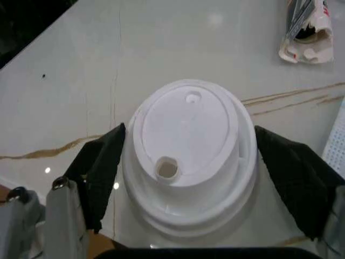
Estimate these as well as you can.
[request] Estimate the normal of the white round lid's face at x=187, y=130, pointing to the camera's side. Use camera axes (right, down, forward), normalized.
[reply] (-0.16, -0.61, -0.78)
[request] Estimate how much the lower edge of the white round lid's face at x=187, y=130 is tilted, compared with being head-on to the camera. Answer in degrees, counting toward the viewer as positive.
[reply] 38
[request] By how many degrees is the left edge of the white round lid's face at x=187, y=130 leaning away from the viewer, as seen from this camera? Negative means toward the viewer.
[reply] 7
